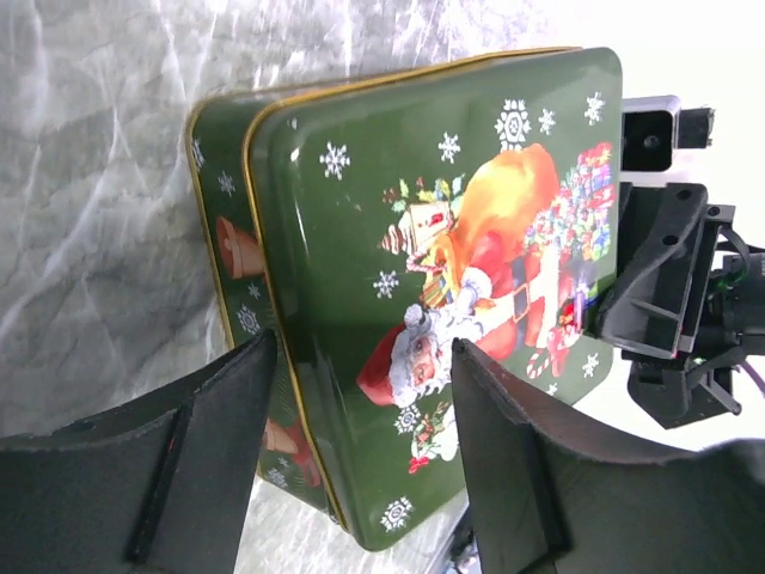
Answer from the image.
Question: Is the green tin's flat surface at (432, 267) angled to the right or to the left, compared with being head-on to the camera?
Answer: To the right.

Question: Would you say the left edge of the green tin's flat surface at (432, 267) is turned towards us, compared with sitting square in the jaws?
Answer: Yes.

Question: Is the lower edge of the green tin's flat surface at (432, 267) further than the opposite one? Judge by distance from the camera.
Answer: Yes.

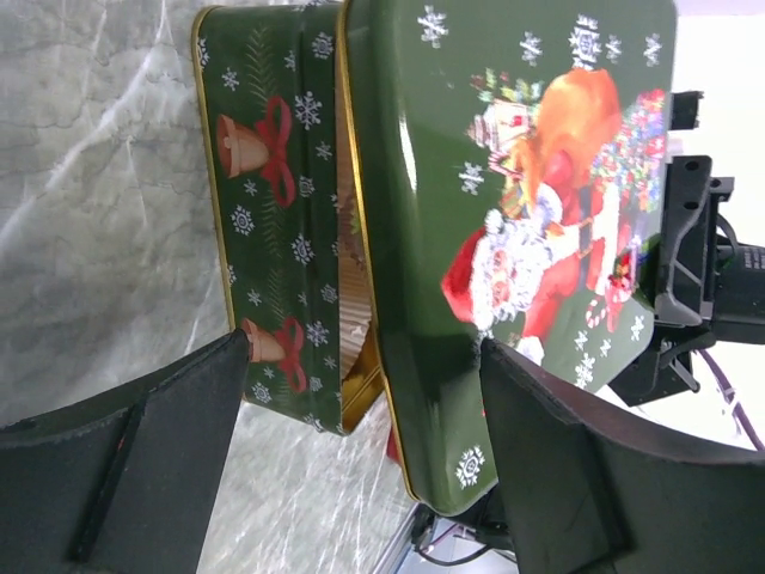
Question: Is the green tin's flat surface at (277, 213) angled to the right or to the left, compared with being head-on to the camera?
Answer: To the left.

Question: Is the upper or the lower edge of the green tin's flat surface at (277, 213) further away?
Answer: The lower edge.

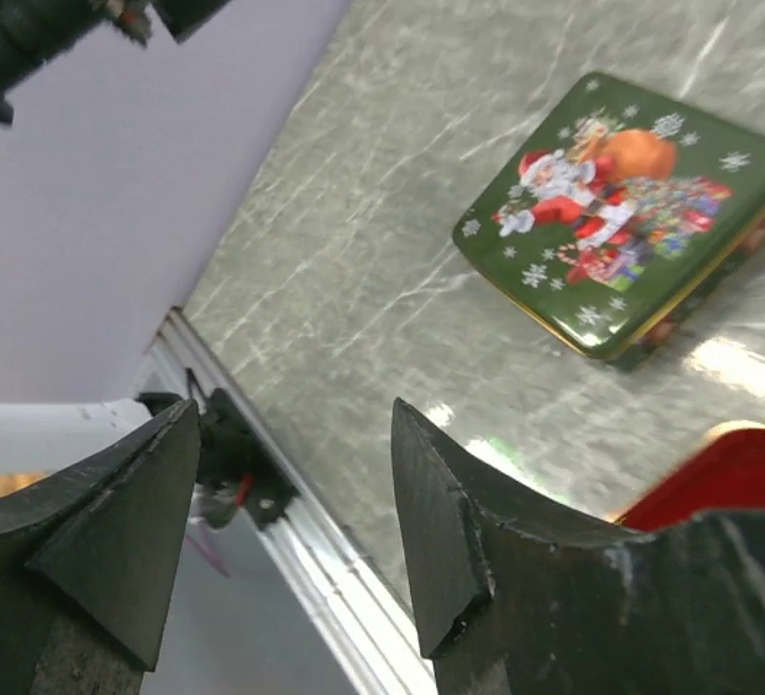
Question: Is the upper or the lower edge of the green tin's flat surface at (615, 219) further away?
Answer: The upper edge.

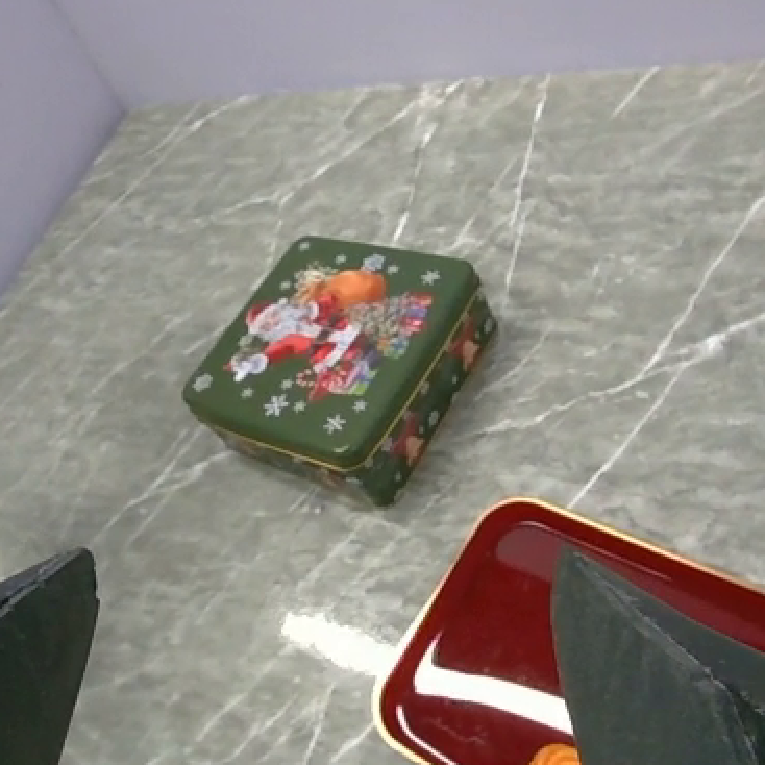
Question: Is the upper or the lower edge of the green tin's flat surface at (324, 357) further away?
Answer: The upper edge.

